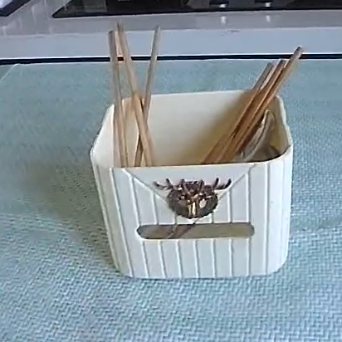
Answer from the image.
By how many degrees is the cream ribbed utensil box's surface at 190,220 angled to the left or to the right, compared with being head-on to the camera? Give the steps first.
Normal (right, down, forward): (-0.09, 0.58, -0.81)
Result: left by 4°
